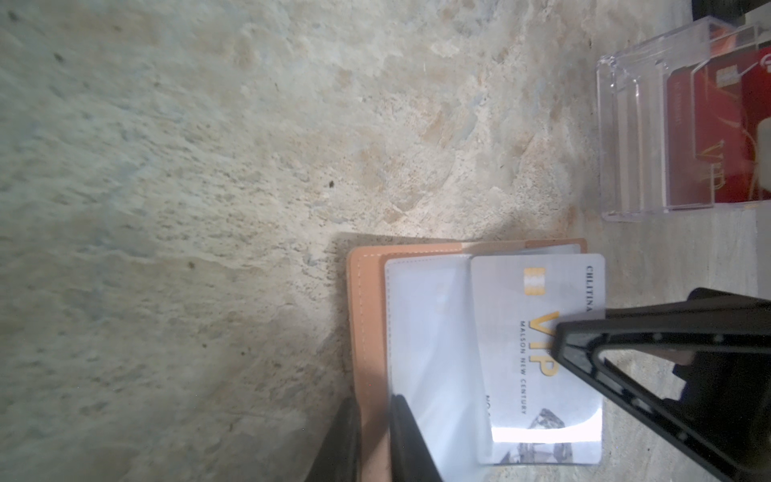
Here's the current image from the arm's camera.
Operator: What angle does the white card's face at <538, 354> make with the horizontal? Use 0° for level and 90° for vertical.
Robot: 28°.
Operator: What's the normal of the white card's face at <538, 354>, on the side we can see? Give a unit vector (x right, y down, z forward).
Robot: [0.04, -0.02, -1.00]
